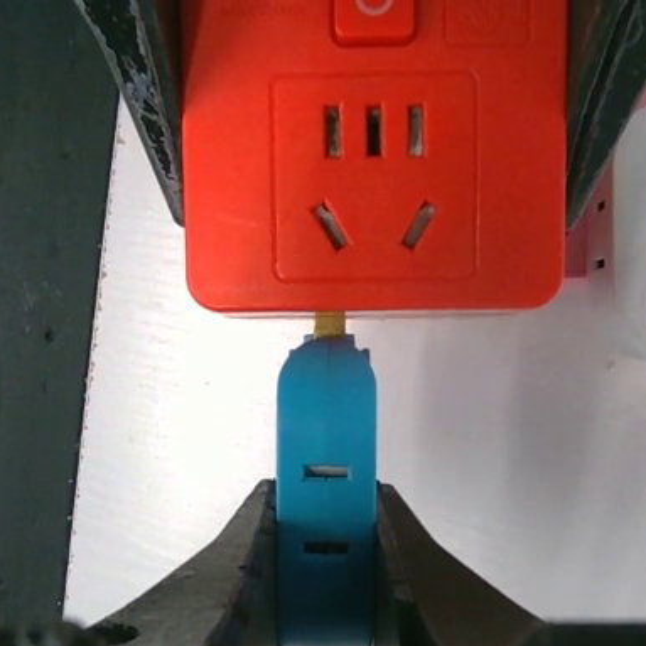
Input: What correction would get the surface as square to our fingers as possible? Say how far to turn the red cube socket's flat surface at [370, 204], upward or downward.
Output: turn it 43° down
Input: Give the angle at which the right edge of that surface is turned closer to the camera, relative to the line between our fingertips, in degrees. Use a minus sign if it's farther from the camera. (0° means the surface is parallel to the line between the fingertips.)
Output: 0
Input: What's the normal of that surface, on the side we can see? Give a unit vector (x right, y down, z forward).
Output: x=-0.02, y=0.02, z=-1.00
